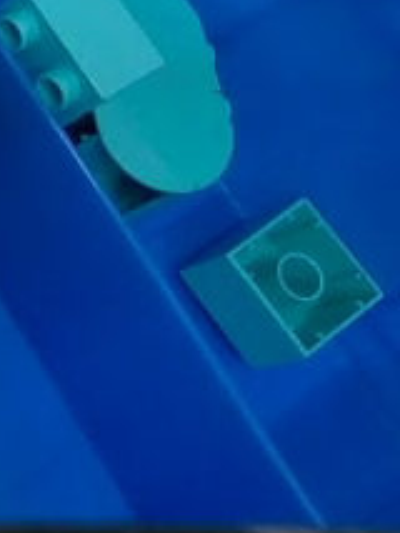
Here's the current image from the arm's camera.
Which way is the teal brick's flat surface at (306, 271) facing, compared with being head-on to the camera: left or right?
Right.
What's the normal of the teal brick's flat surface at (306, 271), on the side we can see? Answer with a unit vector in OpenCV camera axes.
x=0.47, y=-0.16, z=-0.87
